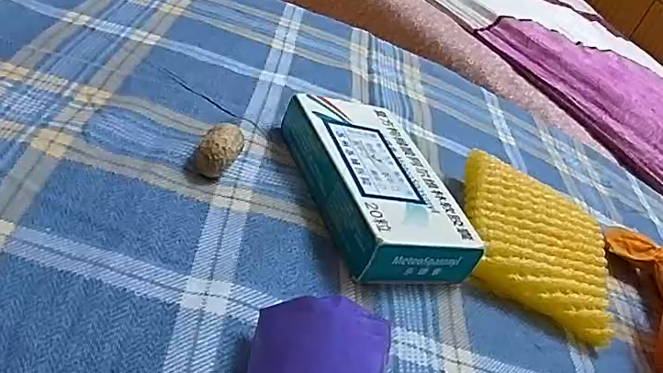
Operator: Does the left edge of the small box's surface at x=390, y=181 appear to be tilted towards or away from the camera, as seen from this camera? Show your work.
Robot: Normal (right, down, forward): [0.38, -0.76, -0.53]
Result: Towards
